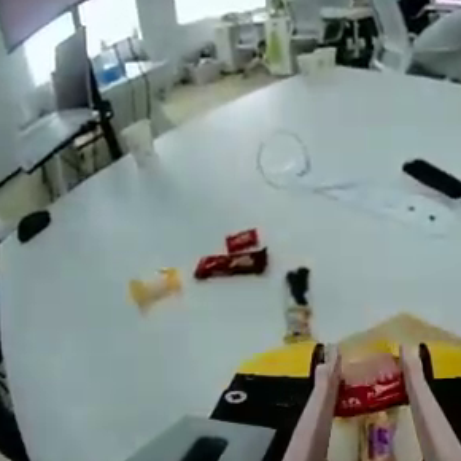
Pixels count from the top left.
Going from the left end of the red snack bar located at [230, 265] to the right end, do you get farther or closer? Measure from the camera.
closer

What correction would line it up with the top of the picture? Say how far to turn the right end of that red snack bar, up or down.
turn it down by 5 degrees

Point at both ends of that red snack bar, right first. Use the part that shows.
[268, 261] and [193, 268]

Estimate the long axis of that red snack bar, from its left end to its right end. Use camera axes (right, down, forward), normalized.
[0.93, -0.12, -0.36]

